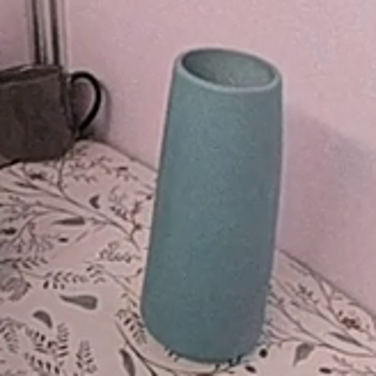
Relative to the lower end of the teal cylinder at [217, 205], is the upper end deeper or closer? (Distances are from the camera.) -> Closer.
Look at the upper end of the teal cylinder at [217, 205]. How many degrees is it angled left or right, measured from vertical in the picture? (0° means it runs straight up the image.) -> Right by 8 degrees.
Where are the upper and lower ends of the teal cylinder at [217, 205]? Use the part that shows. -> [232, 50] and [191, 358]
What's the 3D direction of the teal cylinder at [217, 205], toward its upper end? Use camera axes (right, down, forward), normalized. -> [0.12, -0.88, -0.46]
